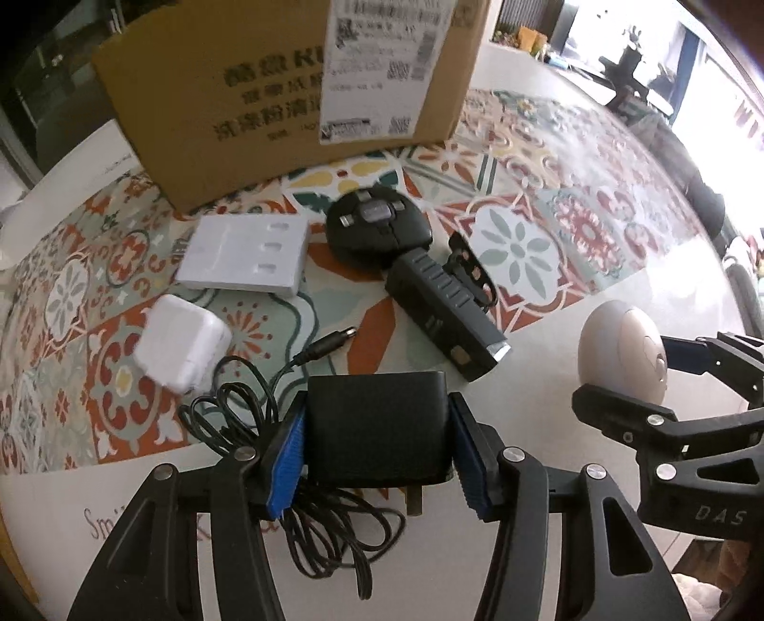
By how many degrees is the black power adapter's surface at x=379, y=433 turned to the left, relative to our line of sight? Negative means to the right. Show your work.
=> Normal (right, down, forward): [-0.01, -0.44, -0.90]
Result: 1
